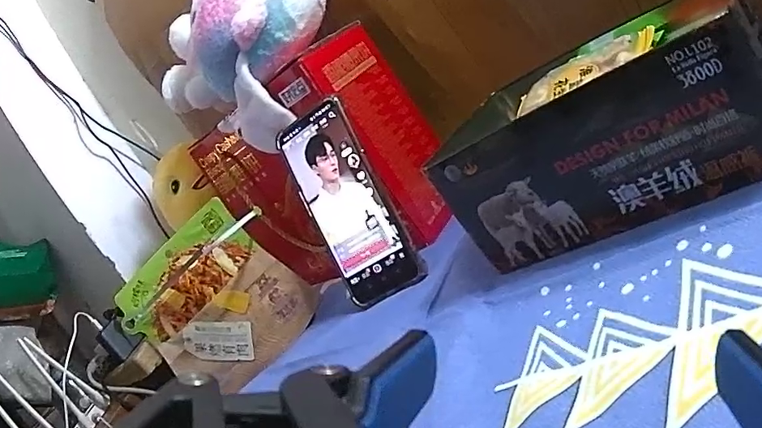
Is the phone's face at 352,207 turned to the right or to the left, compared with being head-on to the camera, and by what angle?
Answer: left by 33°
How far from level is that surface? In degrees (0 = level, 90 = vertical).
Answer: 69°
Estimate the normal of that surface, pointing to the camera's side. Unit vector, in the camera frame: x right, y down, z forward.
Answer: x=-0.49, y=0.18, z=-0.85
